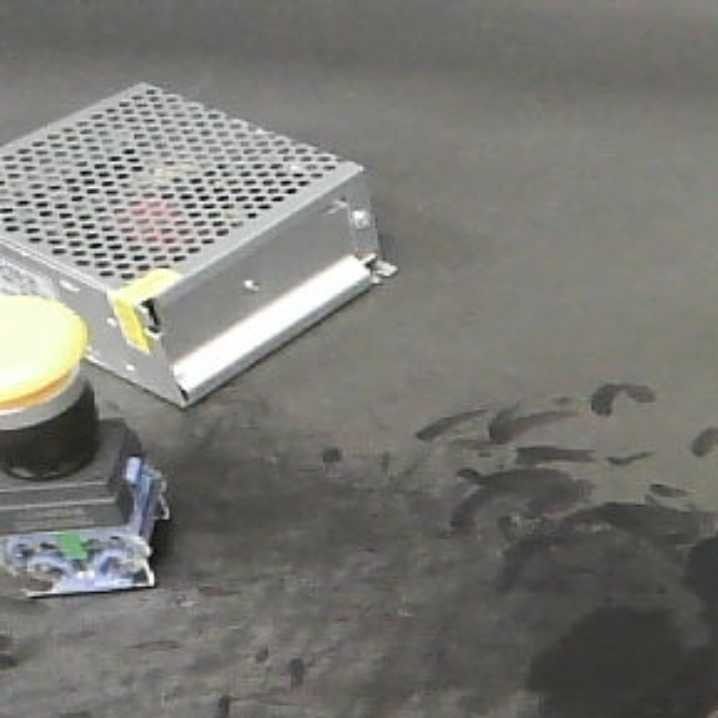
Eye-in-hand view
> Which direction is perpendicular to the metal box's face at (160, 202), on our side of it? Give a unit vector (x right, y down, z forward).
x=-0.16, y=-0.78, z=-0.60
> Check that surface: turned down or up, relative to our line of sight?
up
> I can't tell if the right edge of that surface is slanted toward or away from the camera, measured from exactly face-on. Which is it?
toward
